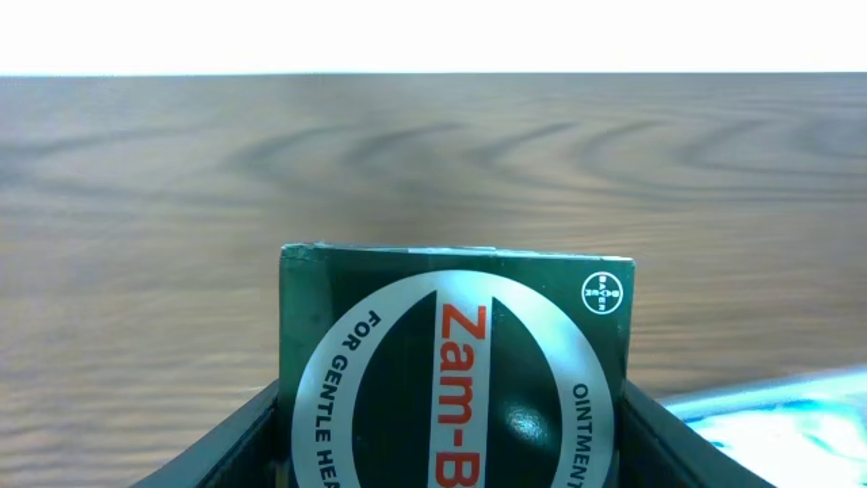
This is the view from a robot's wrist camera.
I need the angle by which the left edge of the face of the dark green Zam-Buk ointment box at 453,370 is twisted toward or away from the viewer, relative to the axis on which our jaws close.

2 degrees toward

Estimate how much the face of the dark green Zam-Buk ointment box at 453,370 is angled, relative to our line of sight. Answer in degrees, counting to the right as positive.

5

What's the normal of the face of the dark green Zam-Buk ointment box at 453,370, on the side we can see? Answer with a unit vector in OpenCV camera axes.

x=0.03, y=-0.04, z=-1.00

